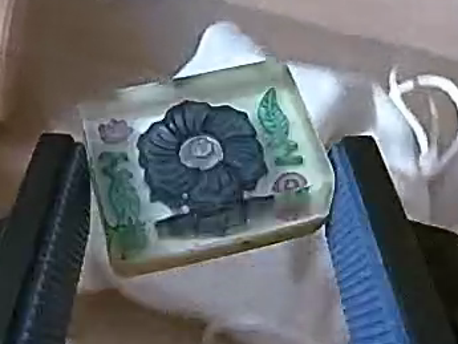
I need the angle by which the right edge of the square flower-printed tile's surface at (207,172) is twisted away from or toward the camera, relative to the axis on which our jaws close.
1° toward

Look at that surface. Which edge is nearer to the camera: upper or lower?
lower

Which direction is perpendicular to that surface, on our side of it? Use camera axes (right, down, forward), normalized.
x=0.01, y=-0.35, z=-0.94

